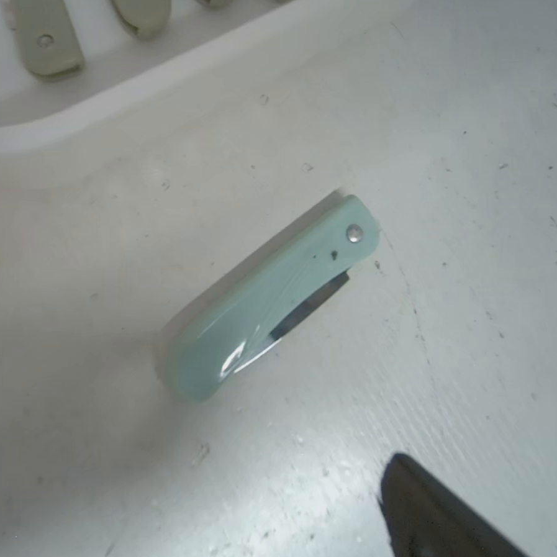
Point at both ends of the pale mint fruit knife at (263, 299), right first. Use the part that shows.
(368, 209) and (165, 384)

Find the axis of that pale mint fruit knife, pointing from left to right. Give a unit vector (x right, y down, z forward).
[0.73, -0.62, 0.28]

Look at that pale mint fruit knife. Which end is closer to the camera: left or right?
The left end.

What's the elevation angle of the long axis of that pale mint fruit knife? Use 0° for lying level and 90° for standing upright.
4°.

